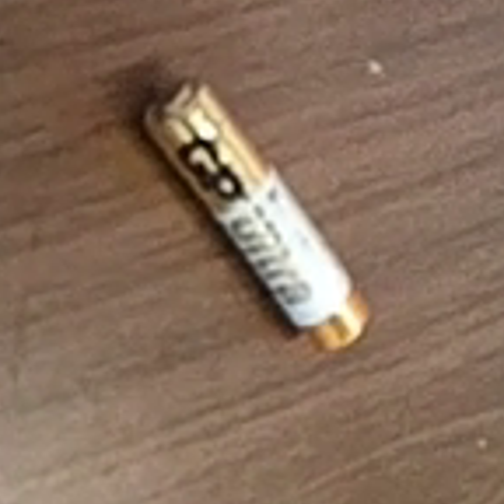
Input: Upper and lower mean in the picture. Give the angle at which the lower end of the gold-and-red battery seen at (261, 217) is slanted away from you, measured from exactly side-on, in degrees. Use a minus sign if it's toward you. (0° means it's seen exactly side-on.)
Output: 25
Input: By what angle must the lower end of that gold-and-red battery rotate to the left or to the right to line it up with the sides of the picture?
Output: turn it to the left by 37°
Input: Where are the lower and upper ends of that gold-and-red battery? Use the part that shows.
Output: (351, 344) and (165, 94)
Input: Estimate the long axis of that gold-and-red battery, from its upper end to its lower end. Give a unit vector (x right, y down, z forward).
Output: [0.56, 0.71, 0.44]
